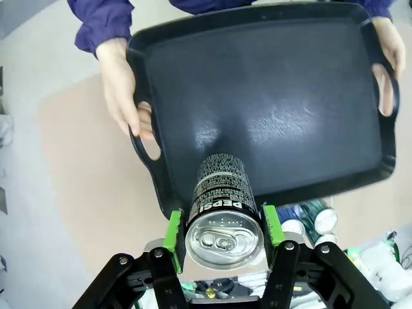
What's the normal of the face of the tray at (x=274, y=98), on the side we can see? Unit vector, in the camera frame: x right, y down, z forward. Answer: x=-0.10, y=0.19, z=-0.98
